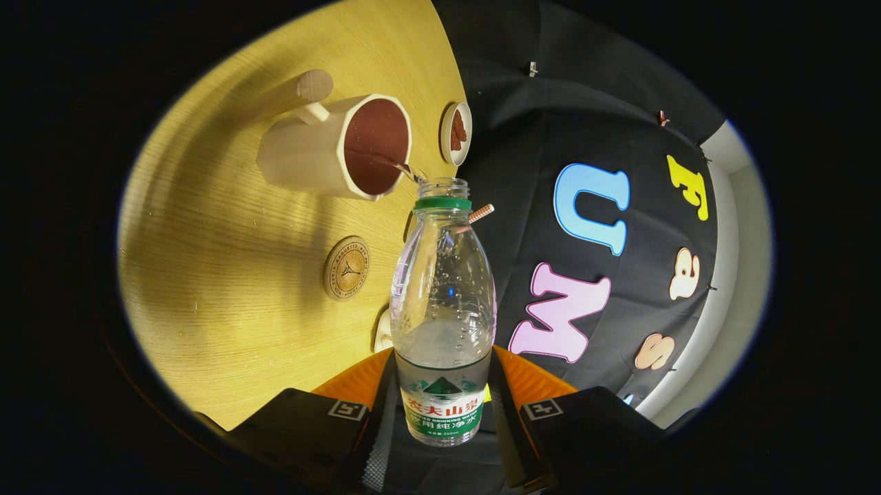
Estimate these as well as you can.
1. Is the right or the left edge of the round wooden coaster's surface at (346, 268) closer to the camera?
left
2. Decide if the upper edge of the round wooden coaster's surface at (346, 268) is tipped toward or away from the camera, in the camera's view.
toward
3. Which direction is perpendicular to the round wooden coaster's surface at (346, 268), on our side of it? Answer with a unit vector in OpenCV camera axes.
x=0.95, y=0.13, z=-0.29
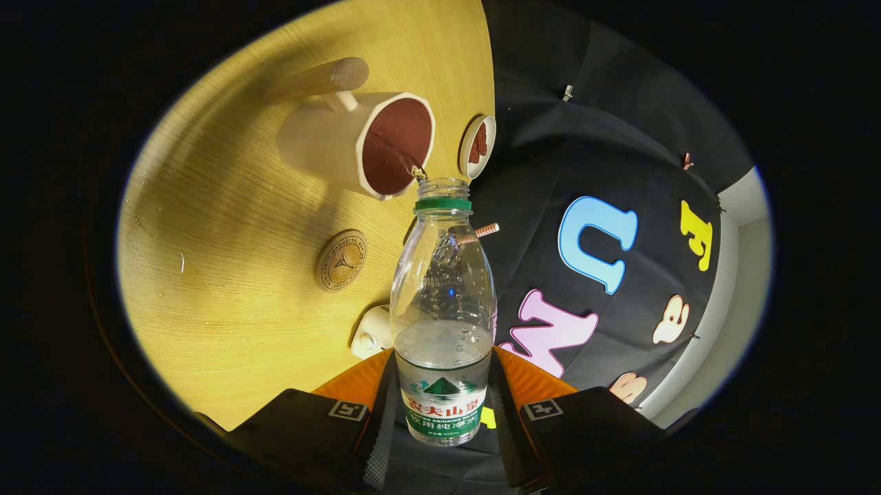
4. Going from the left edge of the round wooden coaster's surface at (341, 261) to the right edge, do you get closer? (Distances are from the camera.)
no
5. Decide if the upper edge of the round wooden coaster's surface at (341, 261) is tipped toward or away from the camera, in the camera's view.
toward
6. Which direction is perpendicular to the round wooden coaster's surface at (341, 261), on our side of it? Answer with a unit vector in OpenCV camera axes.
x=0.91, y=0.31, z=-0.29
